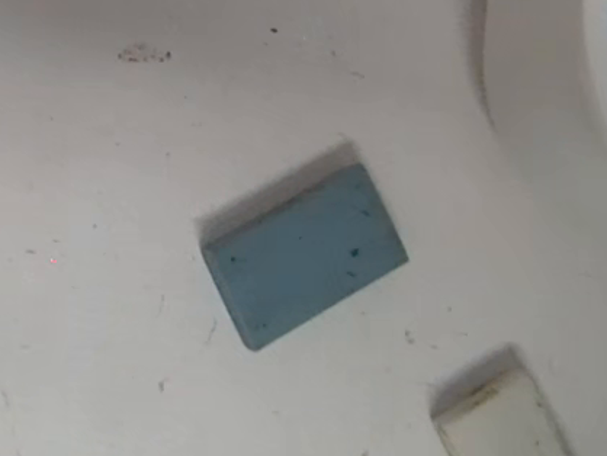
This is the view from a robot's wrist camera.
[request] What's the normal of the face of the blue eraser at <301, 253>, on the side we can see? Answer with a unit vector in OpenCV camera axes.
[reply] [0.35, 0.01, -0.94]
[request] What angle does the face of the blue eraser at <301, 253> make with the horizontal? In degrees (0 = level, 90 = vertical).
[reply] 1 degree
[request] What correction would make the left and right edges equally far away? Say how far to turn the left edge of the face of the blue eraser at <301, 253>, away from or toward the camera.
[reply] turn it 21 degrees away from the camera
